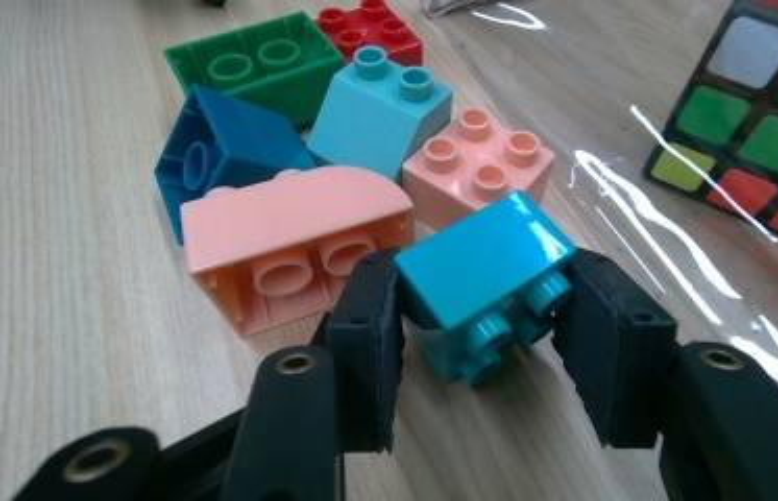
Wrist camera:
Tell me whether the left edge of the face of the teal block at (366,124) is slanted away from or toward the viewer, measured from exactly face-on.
Away.

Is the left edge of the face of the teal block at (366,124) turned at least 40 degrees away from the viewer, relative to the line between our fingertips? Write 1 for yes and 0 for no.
0

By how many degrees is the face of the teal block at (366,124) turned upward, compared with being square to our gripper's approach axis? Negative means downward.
12

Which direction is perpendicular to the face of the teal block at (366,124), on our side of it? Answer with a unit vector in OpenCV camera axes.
(-0.47, 0.09, -0.88)

